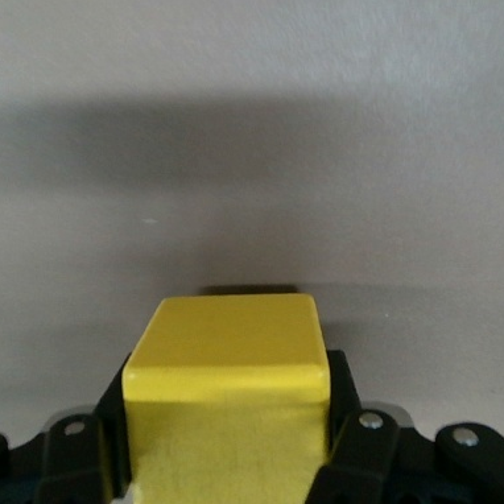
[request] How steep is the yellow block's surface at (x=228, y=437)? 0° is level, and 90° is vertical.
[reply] 2 deg
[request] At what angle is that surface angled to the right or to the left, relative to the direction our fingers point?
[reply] to the left by 2 deg
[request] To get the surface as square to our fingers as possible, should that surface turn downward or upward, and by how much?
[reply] turn it upward by 2 deg
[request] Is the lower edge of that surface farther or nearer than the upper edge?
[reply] farther
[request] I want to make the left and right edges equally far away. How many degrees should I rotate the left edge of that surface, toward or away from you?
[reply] turn it toward me by 6 deg
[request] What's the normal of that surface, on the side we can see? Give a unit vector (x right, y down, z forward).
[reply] (-0.06, 0.28, -0.96)
